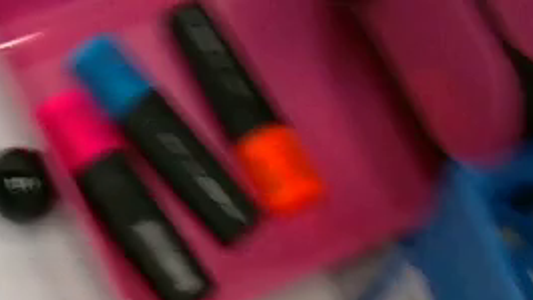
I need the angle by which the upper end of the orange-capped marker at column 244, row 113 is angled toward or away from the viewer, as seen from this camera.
Away by 28 degrees
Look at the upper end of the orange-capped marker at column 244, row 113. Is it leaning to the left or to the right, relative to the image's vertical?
Left
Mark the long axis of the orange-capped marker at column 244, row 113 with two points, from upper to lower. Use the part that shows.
column 176, row 6 and column 305, row 210
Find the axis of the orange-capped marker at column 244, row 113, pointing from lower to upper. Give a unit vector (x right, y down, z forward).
[-0.51, -0.75, 0.41]
